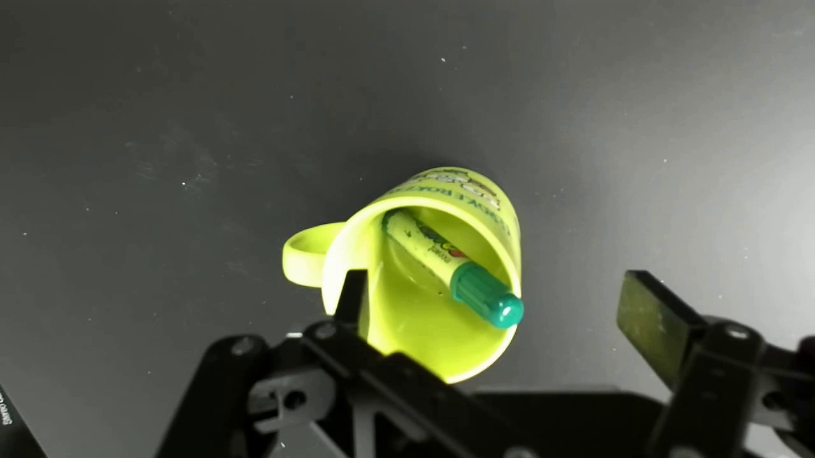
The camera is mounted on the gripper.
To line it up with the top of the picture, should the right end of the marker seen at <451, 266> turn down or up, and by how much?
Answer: Turn it 40° up
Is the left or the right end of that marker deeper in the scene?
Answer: Left
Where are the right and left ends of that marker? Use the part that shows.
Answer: <518, 322> and <386, 212>
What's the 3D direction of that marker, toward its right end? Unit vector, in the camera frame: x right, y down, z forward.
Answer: [0.41, 0.34, -0.85]
